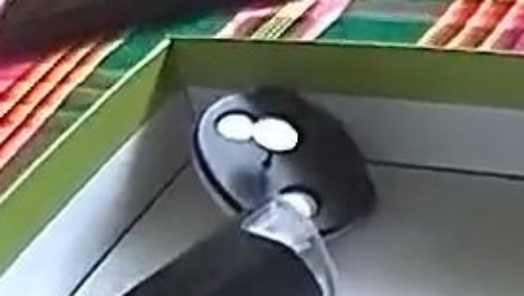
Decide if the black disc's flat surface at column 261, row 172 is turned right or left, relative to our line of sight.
Right.

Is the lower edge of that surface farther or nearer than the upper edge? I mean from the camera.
Nearer.

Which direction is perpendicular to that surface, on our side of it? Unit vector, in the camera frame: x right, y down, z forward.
(0.22, -0.69, -0.69)

